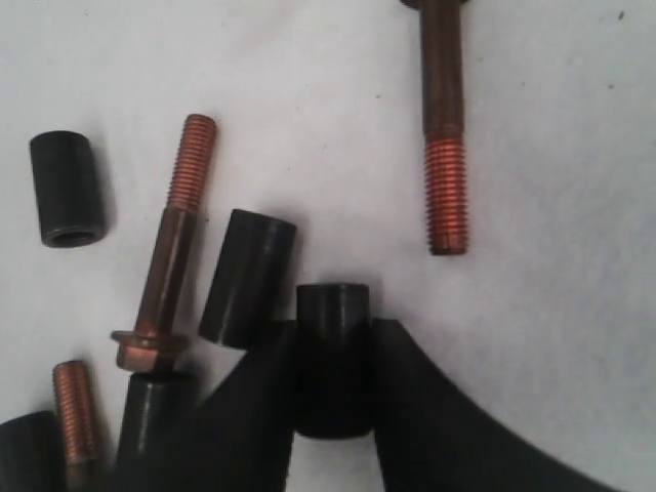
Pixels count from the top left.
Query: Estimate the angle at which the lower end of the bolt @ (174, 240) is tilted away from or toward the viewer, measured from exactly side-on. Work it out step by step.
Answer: Ends: lower (144, 372); upper (202, 115)
Axis, upper to lower (right, down, forward): (-0.17, 0.98, -0.11)
Result: 4 deg toward the viewer
